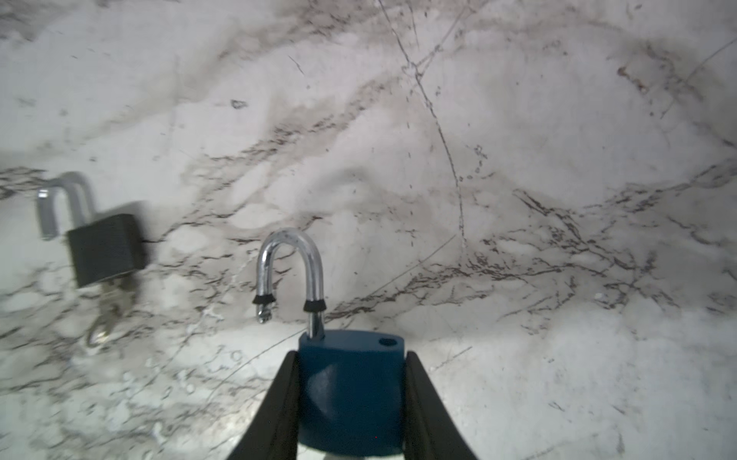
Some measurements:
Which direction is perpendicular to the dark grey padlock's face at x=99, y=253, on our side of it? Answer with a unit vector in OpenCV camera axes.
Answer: x=-0.02, y=-0.02, z=-1.00
